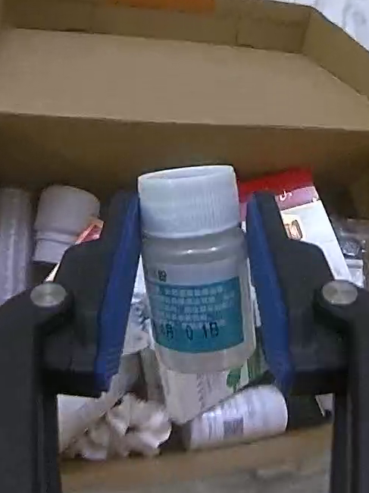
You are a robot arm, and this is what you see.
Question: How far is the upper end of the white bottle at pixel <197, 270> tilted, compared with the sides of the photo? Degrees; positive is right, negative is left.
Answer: -6

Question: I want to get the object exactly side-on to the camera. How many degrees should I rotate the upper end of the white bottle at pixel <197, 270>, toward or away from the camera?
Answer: turn it away from the camera by 16°

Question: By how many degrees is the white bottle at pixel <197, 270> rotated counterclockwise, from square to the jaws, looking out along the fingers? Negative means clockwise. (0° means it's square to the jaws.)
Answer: 7

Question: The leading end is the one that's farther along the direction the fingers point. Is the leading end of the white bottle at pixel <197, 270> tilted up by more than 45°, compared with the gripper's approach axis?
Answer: yes

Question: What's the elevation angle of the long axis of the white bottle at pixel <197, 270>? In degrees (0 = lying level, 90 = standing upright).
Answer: 30°

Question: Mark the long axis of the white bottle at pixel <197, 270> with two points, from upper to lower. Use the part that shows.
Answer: <186, 167> and <209, 372>

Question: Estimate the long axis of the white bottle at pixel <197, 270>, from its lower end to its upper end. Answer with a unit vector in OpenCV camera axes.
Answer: x=-0.11, y=-0.97, z=-0.21

